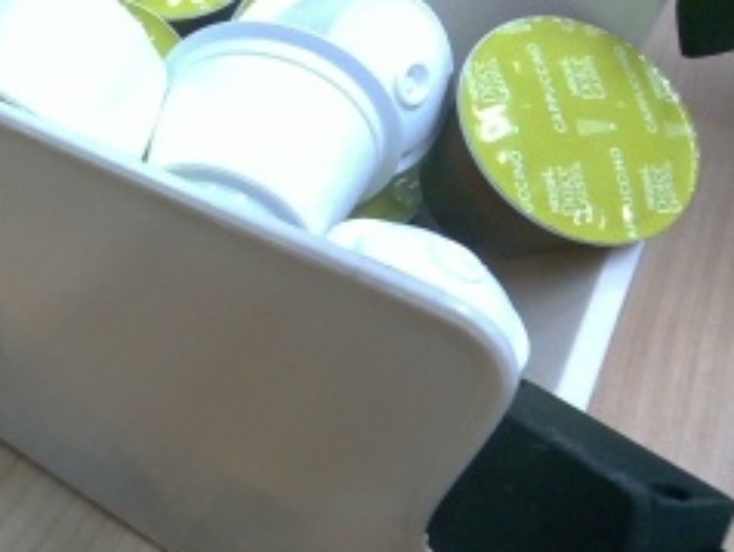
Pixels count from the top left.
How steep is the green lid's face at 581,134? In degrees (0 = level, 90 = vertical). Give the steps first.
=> Normal (right, down, forward): [0.38, -0.42, -0.83]
Up: [0.25, -0.68, -0.69]
Result: 19°
